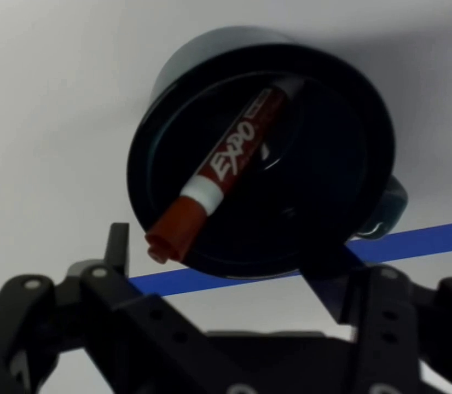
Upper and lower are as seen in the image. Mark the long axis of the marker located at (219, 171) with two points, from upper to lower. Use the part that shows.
(289, 72) and (155, 260)
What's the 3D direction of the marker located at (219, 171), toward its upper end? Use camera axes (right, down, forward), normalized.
(0.46, -0.70, 0.54)
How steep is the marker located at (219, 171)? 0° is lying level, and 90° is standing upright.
50 degrees
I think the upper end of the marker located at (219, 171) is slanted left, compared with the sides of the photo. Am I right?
no
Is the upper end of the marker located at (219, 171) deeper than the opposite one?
yes
